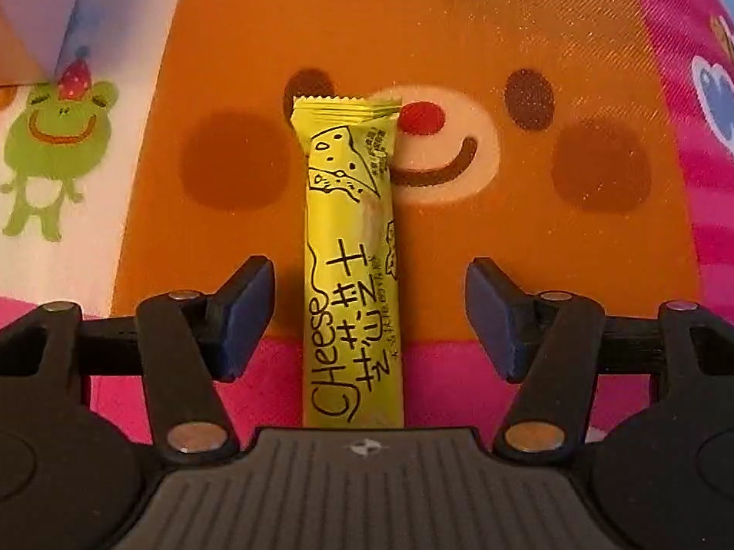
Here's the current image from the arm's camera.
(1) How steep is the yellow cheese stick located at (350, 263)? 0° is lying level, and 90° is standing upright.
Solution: 3°
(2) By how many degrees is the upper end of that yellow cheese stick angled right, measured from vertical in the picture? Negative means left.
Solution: -1
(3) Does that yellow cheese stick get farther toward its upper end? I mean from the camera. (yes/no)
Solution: yes
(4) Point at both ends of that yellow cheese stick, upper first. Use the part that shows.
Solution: (349, 96) and (353, 428)
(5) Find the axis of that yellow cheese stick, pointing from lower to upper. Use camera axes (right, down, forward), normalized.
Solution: (-0.02, -0.98, 0.18)
